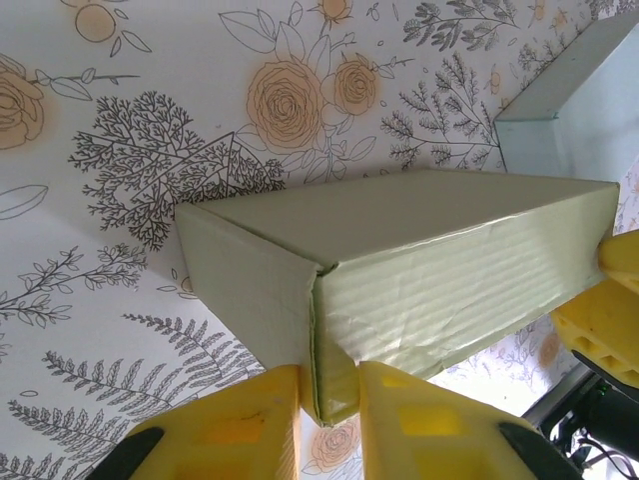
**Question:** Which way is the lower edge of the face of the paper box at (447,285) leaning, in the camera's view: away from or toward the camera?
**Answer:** away from the camera

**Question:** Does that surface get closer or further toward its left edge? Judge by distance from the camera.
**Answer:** closer

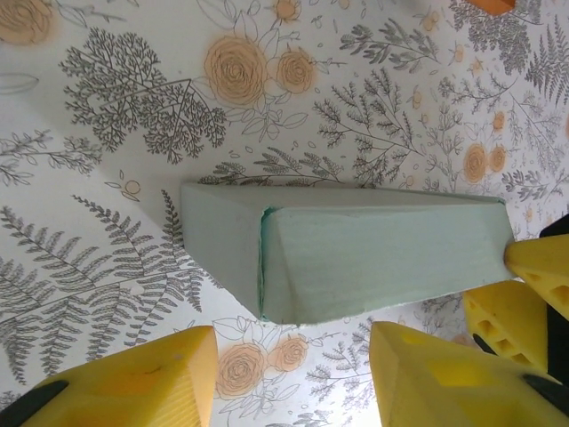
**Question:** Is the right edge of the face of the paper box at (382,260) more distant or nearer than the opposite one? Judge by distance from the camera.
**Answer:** more distant

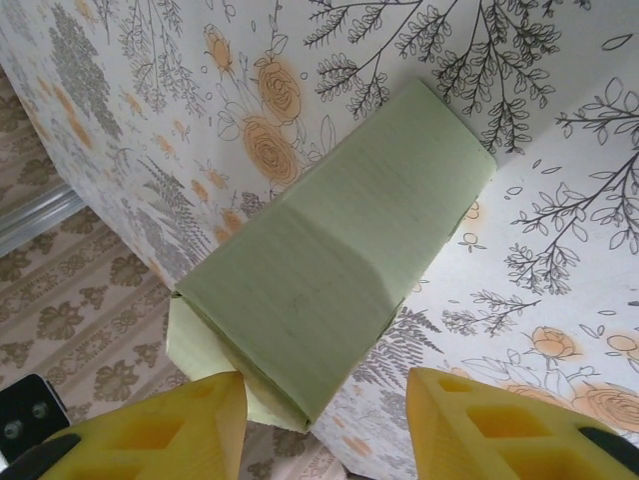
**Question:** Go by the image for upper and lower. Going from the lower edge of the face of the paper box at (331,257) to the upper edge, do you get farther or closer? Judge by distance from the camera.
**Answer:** farther

